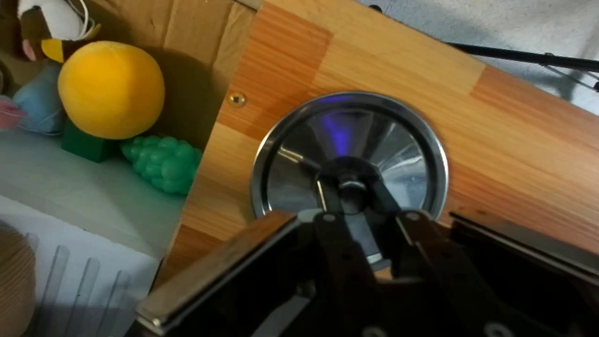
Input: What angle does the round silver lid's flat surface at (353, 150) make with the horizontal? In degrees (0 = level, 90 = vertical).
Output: 2 degrees.
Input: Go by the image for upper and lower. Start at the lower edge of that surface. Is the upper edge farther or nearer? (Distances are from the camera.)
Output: Nearer.
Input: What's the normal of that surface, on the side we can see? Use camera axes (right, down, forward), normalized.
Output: [-0.01, 0.21, -0.98]
